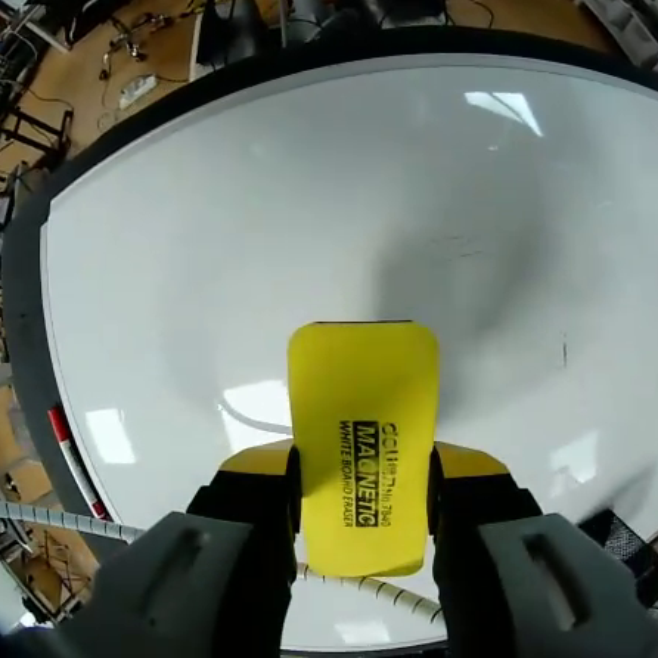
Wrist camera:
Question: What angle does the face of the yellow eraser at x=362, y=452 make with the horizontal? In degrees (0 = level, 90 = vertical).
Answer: 5 degrees

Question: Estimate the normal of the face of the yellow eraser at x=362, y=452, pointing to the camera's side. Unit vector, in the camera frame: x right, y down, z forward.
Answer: (-0.13, 0.01, -0.99)

